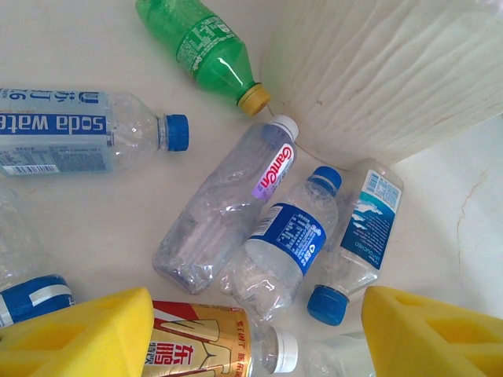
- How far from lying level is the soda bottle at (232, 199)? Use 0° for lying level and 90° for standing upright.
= 2°
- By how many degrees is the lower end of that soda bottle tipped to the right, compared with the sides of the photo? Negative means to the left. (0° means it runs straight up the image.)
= -36
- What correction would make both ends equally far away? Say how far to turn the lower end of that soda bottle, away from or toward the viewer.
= turn it away from the viewer by 23°
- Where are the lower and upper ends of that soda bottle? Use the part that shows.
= (171, 282) and (291, 119)
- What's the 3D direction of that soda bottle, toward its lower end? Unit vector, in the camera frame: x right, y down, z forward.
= x=-0.53, y=0.74, z=-0.41
